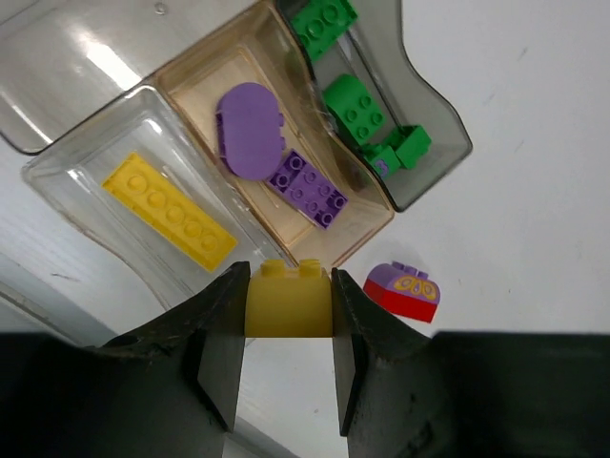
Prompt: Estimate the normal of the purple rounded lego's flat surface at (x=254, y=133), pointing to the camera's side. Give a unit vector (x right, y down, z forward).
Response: (0.35, 0.19, -0.92)

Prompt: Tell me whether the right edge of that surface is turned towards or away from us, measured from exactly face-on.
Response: Away.

